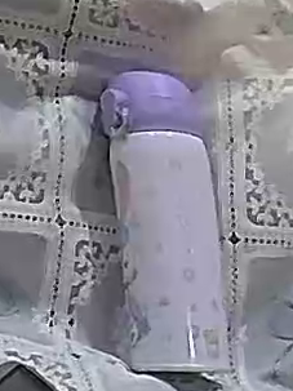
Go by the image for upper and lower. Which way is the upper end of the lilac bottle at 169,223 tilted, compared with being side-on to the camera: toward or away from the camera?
Away.

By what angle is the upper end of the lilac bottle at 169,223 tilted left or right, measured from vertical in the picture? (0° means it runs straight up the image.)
Left by 5 degrees.

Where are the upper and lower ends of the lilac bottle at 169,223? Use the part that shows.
150,71 and 178,376

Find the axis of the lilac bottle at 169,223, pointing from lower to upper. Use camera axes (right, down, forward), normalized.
(-0.04, -0.98, 0.20)

